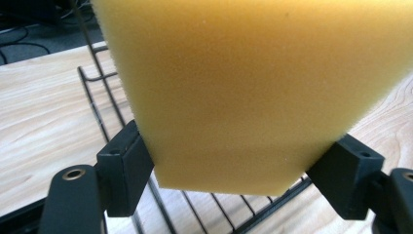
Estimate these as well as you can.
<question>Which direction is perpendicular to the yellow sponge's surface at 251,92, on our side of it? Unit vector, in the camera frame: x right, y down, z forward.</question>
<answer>(-0.06, 0.80, -0.60)</answer>
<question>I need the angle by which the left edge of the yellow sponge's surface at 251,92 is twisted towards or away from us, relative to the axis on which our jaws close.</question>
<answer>away by 3°</answer>
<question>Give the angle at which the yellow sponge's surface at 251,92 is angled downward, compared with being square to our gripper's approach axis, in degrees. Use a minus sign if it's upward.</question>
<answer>36</answer>
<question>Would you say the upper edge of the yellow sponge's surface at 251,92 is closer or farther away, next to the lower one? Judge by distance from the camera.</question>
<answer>closer</answer>
